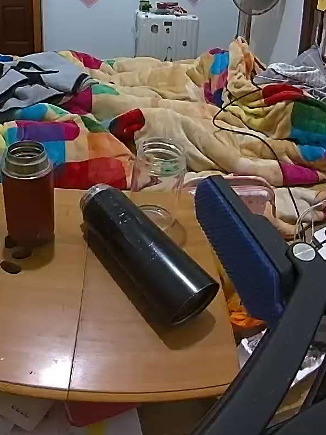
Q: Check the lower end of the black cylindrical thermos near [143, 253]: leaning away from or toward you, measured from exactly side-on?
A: Toward.
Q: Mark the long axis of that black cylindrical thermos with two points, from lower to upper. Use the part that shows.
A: [201, 311] and [85, 192]
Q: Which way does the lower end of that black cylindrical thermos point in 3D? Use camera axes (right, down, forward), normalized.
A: x=0.63, y=0.55, z=-0.55
